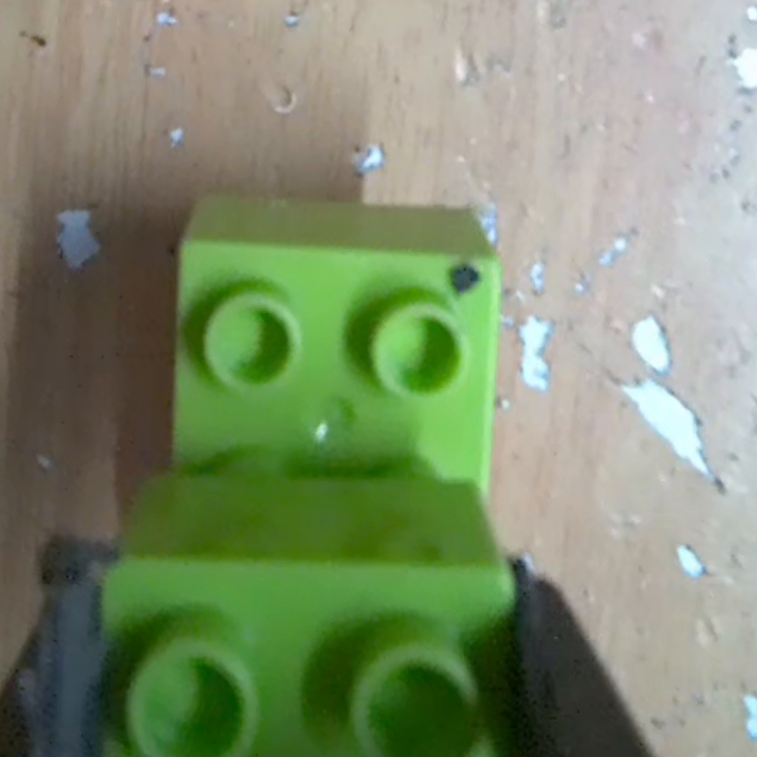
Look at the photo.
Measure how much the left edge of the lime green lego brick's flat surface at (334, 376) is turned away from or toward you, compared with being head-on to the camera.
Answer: 5° toward
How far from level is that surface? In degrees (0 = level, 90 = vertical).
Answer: 4°
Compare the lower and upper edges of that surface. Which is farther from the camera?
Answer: lower
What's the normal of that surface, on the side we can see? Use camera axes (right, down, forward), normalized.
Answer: (0.12, 0.31, -0.94)
